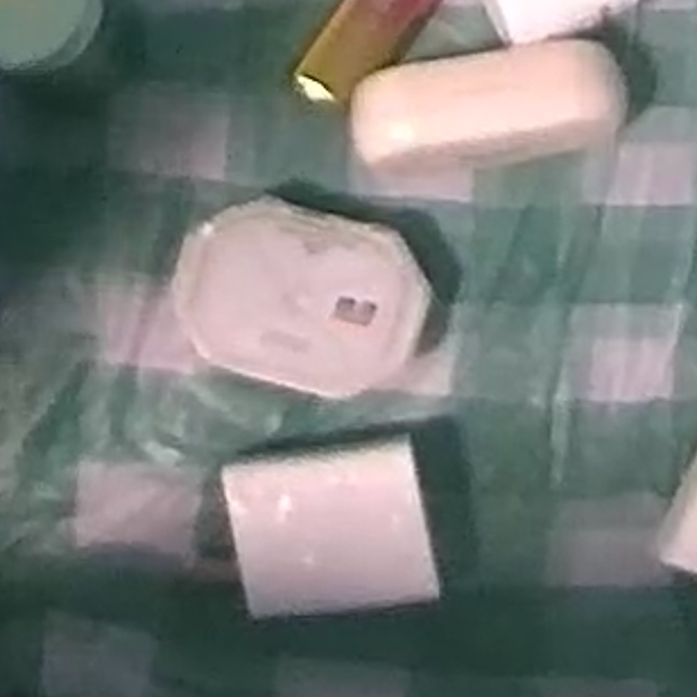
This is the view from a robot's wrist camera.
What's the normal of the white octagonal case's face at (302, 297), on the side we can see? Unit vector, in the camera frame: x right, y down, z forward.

(-0.04, 0.08, -1.00)

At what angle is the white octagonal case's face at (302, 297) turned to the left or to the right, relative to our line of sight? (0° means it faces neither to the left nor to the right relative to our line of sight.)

4° left

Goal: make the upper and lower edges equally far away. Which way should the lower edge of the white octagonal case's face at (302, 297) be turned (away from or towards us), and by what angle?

turn it 3° towards us

